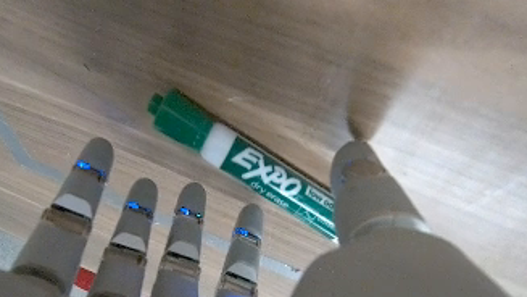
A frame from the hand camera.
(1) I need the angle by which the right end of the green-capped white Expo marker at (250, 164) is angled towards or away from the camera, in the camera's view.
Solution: 3° away from the camera
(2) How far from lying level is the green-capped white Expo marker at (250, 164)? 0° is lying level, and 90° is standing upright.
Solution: 3°
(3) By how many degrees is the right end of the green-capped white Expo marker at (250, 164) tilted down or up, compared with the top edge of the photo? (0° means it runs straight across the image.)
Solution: 33° down
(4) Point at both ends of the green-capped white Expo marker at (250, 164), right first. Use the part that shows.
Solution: (344, 225) and (151, 99)
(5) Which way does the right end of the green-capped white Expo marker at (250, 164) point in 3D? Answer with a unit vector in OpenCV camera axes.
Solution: [0.85, 0.52, 0.06]
